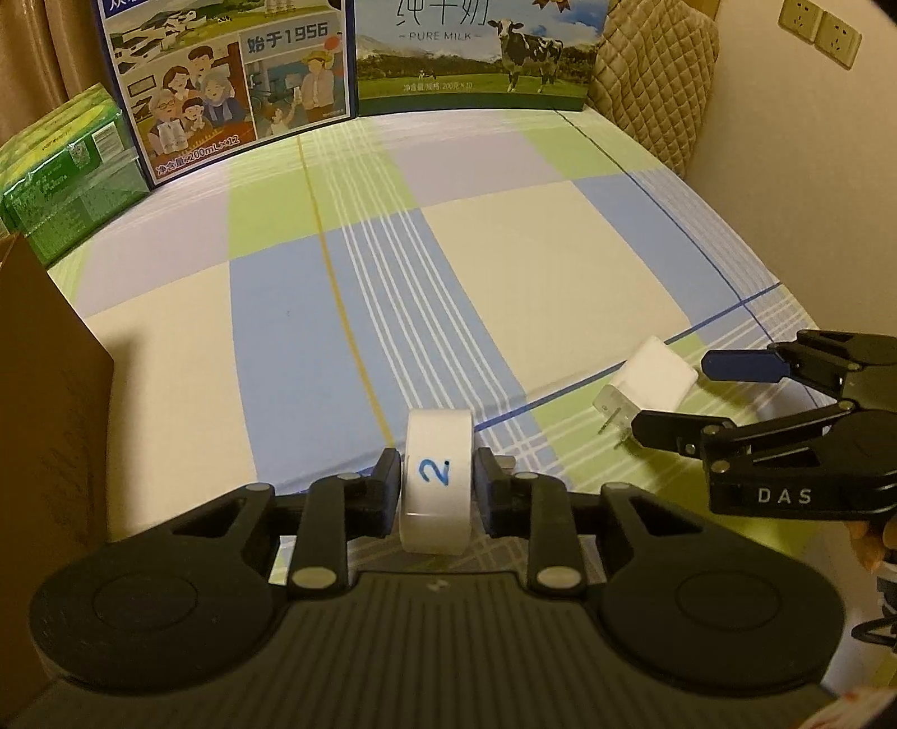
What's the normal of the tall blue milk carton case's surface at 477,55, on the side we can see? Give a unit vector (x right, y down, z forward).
x=0.26, y=0.83, z=-0.49

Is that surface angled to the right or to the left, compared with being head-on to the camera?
To the right.

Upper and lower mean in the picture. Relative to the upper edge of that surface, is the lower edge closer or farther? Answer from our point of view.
Farther.

